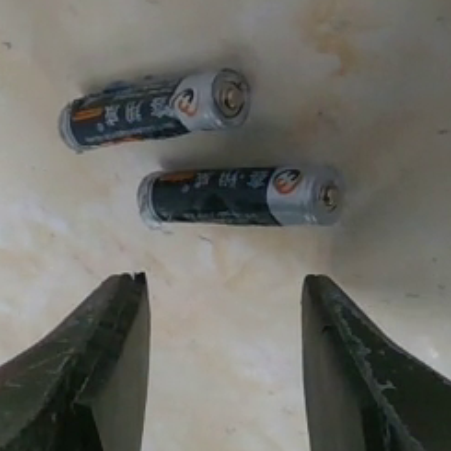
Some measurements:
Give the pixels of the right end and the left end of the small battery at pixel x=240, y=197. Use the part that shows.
x=341, y=197 and x=138, y=197
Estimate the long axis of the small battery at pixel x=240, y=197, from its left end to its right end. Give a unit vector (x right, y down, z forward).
[0.76, 0.02, -0.65]
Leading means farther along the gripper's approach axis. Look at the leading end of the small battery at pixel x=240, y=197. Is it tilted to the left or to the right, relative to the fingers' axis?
To the left
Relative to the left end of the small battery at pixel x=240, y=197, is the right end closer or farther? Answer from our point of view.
Closer
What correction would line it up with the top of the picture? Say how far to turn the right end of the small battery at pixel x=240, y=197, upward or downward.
0°
